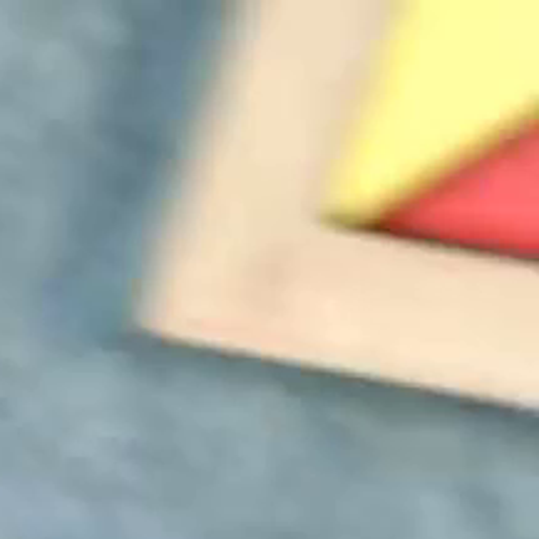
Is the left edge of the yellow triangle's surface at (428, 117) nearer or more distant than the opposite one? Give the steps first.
Normal (right, down, forward): (0.24, 0.25, -0.94)
Result: nearer
